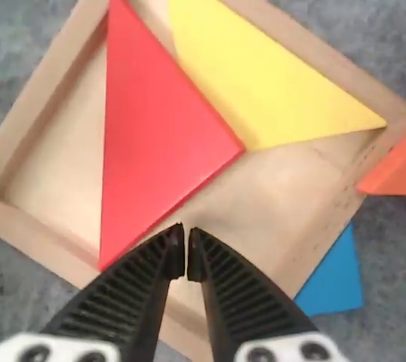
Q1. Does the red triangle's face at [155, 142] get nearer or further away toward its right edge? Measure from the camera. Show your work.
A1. Normal (right, down, forward): x=-0.08, y=0.12, z=-0.99
Result: Nearer

